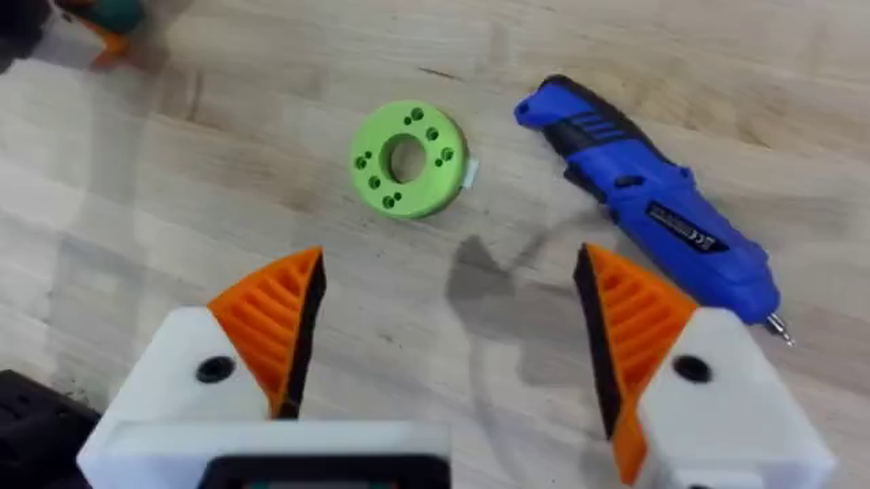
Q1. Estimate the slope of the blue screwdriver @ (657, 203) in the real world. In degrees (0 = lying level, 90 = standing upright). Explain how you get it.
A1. Ends: lower (795, 342); upper (538, 83)
Axis, upper to lower (right, down, forward): [0.64, 0.74, -0.17]
Up: [-0.26, 0.01, -0.96]
Result: 1 degree

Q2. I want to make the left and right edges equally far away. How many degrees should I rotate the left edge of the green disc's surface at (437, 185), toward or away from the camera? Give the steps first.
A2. Normal (right, down, forward): [-0.28, 0.01, -0.96]
Result: turn it 16 degrees toward the camera

